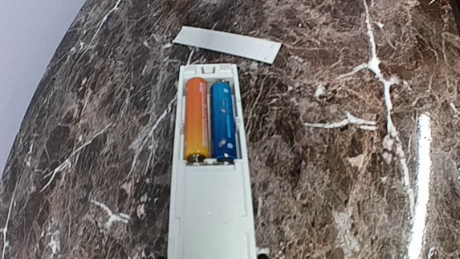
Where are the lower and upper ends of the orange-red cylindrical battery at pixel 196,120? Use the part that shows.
196,162 and 197,78
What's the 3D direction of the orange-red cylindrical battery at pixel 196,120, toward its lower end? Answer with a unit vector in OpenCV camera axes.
(0.06, 0.79, -0.61)
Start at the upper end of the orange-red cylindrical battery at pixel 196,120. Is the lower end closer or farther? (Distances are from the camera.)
Closer.
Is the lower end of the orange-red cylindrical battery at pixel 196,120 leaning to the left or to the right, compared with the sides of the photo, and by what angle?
1 deg left.
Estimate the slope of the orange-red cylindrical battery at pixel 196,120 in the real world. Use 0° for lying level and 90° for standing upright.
12 deg.
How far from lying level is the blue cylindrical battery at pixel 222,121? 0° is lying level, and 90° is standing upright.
13 deg.
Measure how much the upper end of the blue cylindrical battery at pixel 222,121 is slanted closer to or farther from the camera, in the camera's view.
40 deg farther.
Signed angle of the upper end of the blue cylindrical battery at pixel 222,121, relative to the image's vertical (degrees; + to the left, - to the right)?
2
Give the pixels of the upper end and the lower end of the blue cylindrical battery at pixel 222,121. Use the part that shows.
221,81 and 224,161
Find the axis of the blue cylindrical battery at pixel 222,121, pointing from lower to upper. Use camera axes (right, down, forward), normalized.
(-0.04, -0.79, 0.61)
